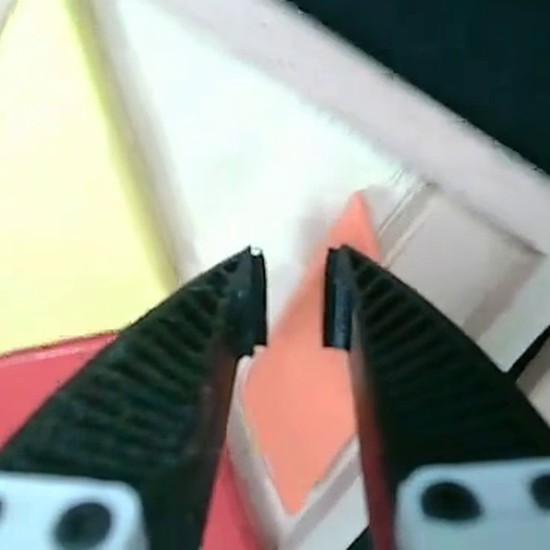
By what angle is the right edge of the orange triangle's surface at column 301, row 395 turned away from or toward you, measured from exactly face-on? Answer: 6° toward me
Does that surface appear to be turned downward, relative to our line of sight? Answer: yes
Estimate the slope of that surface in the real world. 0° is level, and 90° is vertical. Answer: 5°
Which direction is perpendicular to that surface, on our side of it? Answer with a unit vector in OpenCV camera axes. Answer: (-0.12, 0.46, -0.88)
